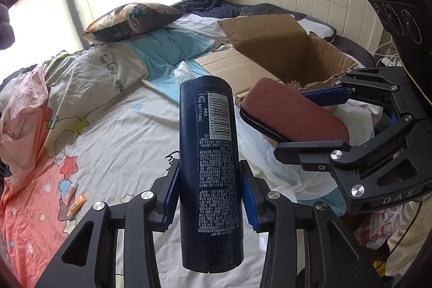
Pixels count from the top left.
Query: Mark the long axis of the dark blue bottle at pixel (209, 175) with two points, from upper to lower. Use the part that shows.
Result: (207, 75) and (212, 273)
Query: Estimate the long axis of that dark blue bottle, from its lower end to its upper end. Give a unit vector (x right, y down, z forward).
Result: (-0.03, -0.98, 0.21)
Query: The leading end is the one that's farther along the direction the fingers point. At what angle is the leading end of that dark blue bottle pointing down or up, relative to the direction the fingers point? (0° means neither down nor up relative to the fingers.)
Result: 55 degrees up
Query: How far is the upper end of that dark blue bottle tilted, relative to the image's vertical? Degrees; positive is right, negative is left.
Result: -1
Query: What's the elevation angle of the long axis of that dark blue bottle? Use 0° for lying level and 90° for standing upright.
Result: 21 degrees
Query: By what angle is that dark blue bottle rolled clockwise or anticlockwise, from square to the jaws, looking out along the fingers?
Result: 2 degrees anticlockwise
